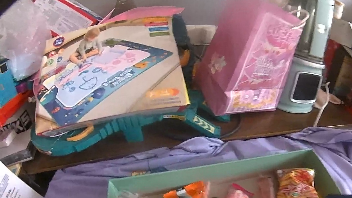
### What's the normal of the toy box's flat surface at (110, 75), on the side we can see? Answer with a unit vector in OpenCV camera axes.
(0.16, -0.33, -0.93)

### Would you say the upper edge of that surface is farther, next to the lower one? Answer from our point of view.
yes

